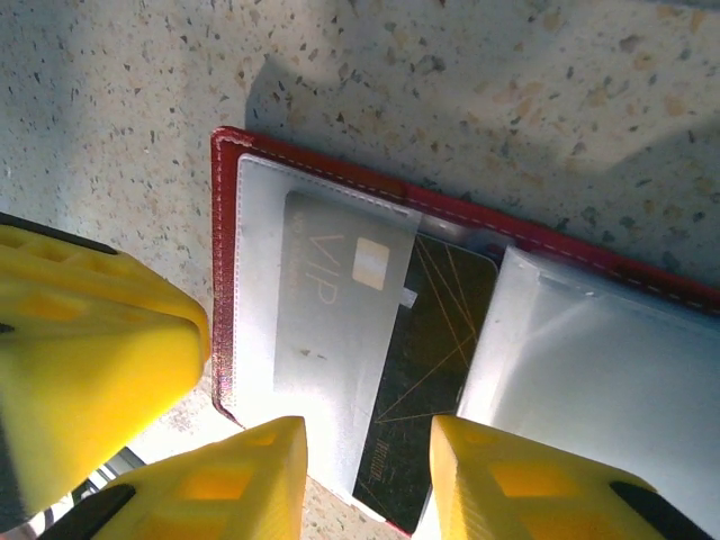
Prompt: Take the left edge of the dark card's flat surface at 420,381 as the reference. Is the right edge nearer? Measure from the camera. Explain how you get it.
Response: Normal (right, down, forward): [-0.54, 0.30, -0.79]
Result: Yes.

